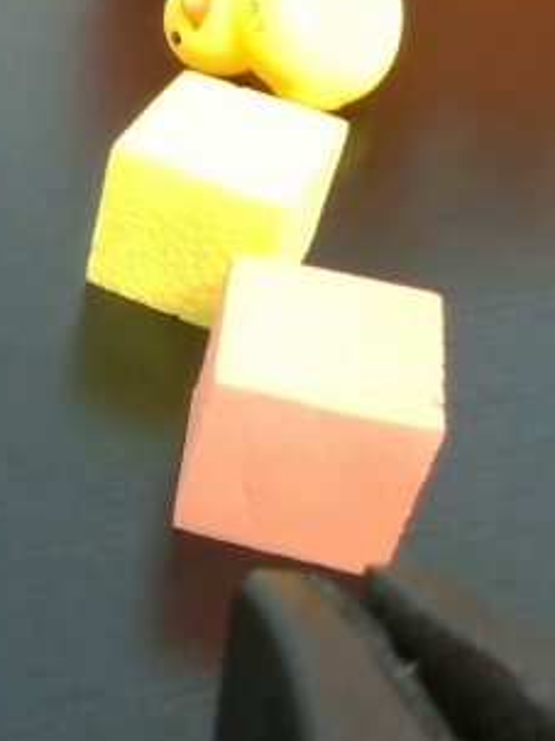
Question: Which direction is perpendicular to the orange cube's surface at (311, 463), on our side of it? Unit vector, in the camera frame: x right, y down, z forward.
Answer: [-0.11, 0.58, -0.81]

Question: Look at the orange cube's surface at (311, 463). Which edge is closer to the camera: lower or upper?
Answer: The upper edge

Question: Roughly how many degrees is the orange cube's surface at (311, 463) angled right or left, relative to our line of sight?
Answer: 7 degrees left

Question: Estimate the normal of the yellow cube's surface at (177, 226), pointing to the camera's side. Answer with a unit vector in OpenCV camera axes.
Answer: [-0.34, 0.54, -0.77]

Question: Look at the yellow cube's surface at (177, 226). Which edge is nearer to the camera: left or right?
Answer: The right edge

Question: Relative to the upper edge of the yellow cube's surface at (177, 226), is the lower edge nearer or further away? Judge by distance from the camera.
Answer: Further away

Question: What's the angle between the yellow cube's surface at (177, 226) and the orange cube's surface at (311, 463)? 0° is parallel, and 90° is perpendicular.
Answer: 14 degrees

